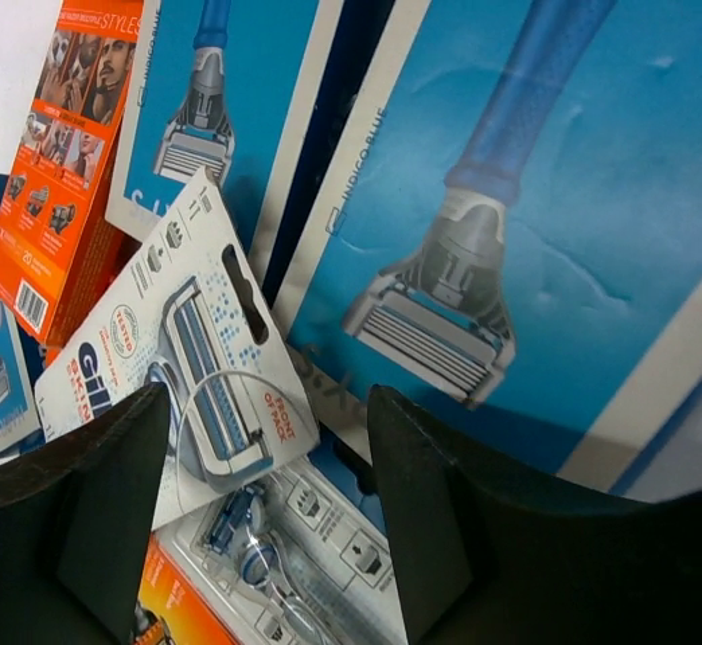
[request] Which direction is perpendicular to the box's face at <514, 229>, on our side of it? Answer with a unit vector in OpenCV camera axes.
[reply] x=-0.55, y=0.07, z=-0.83
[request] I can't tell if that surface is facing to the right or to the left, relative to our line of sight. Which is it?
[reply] to the left
